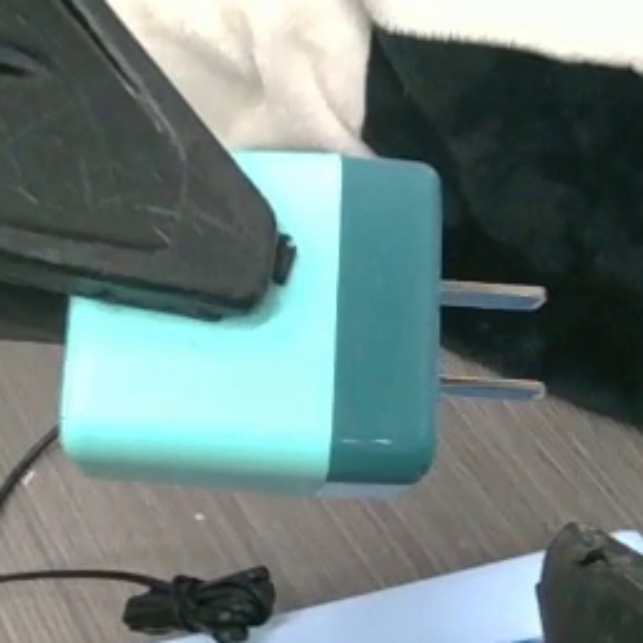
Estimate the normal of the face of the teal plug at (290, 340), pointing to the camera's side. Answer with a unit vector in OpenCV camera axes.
(0.10, -0.29, -0.95)
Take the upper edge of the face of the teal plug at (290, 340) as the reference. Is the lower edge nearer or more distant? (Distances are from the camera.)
nearer
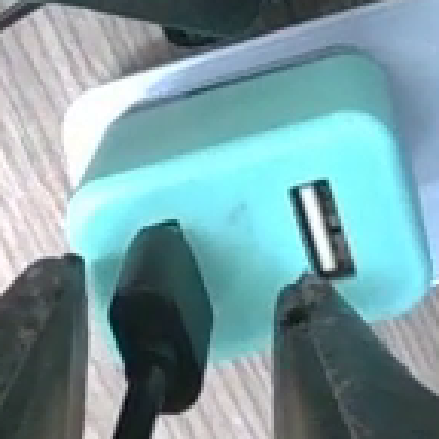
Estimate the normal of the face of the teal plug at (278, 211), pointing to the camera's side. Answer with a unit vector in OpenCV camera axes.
(-0.09, 0.15, -0.99)
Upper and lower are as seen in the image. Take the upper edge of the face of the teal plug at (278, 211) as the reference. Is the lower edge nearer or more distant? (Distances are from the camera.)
more distant
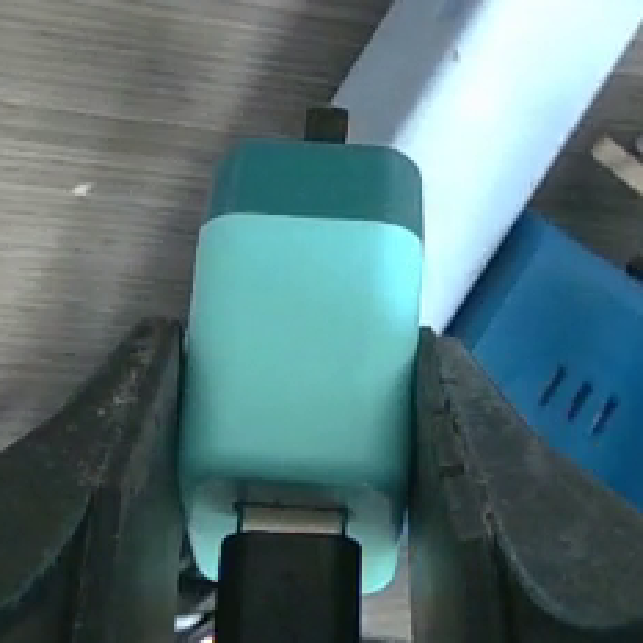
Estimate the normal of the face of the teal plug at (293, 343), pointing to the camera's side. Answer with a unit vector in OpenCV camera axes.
(-0.01, -0.35, -0.94)
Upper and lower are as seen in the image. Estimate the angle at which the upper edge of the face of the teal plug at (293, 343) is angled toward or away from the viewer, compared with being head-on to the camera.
20° away from the viewer
